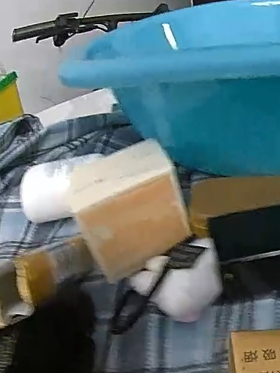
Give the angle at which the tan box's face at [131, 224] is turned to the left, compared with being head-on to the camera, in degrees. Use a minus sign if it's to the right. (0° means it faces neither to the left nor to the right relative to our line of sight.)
-10
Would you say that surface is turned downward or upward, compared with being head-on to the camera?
down
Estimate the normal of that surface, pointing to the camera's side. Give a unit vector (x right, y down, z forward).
[0.16, 0.39, -0.91]
